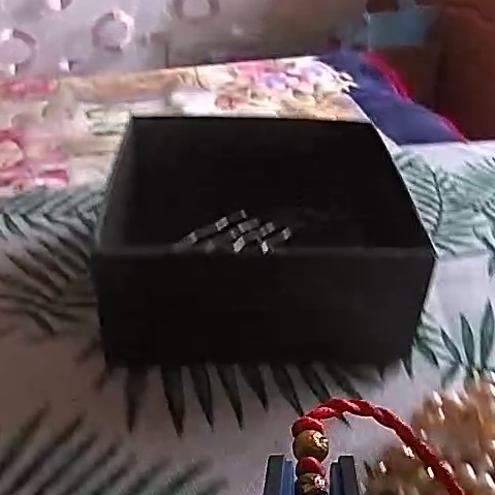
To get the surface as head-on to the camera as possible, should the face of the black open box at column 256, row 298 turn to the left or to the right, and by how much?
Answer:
turn it 4° left
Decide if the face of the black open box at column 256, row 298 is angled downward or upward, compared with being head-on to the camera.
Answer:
down
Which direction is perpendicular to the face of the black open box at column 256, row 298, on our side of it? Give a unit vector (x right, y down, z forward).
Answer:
[0.04, 0.57, -0.82]
